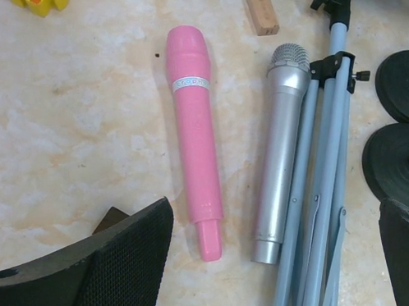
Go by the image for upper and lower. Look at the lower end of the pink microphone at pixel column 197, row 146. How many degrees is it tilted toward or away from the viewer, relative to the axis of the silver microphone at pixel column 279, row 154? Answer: 0°
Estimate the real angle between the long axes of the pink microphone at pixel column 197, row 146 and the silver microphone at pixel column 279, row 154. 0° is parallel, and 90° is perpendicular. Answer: 17°
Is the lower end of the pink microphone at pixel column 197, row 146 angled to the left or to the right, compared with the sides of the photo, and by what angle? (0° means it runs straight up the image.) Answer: to the right by 7°
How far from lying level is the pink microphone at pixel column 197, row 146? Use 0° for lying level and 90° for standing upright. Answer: 4°
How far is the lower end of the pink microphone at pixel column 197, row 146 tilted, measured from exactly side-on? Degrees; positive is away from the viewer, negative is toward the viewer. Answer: -17
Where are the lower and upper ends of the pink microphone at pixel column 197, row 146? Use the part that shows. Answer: column 212, row 260 and column 182, row 25
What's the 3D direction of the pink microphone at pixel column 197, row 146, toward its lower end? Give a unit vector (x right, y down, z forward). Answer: x=0.12, y=0.96, z=-0.25
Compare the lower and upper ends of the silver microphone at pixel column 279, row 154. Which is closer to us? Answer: the lower end
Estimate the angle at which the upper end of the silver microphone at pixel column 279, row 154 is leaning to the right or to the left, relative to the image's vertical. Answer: to the right by 7°
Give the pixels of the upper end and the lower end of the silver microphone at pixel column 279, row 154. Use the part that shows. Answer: column 294, row 43 and column 265, row 263
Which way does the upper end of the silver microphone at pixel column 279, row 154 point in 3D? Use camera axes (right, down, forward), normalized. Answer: x=0.18, y=-0.95, z=0.26
